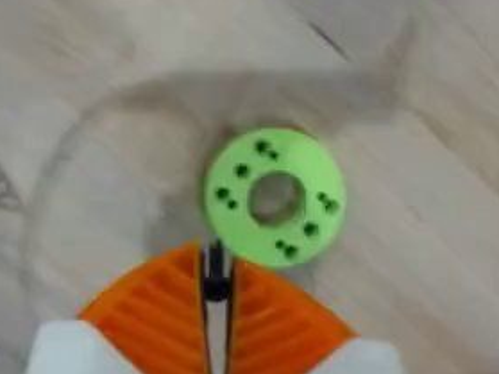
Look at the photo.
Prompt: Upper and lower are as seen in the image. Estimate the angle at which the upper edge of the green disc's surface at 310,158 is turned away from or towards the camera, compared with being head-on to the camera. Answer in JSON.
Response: {"direction": "towards", "degrees": 5}

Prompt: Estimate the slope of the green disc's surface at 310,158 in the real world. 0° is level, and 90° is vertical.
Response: 1°

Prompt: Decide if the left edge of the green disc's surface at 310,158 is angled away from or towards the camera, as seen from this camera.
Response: towards

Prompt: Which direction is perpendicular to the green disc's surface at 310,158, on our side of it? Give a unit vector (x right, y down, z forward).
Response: (0.13, 0.12, -0.98)

